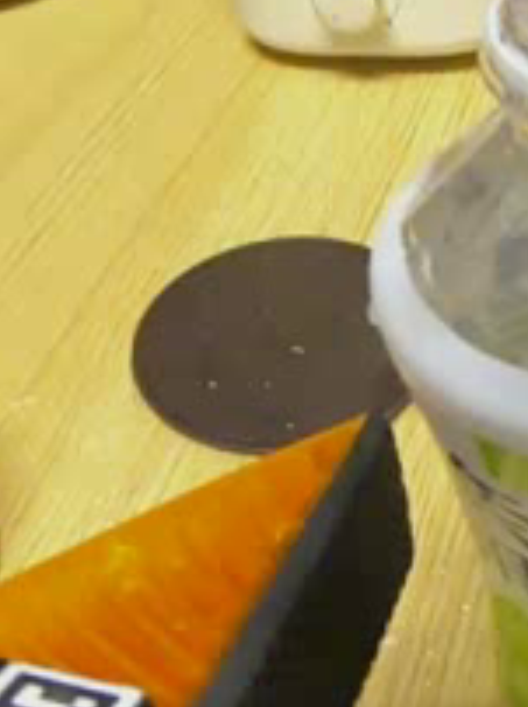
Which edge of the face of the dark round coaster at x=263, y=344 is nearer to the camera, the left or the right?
Right

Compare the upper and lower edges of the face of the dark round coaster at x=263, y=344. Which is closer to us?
Lower

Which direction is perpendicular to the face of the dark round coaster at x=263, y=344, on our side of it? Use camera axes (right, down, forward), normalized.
[-0.28, -0.62, -0.73]

